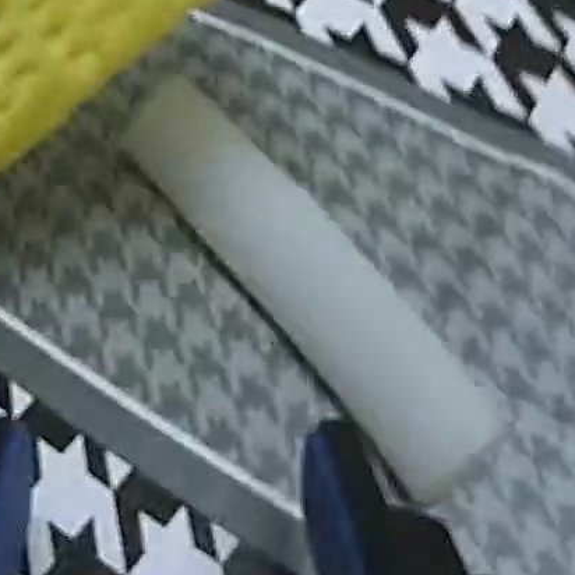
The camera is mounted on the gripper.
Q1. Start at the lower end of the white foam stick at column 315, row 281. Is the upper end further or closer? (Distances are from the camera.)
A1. further

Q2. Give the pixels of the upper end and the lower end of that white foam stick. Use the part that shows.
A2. column 150, row 94 and column 476, row 470

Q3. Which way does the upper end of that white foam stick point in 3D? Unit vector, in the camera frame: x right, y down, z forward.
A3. (-0.60, -0.71, 0.36)

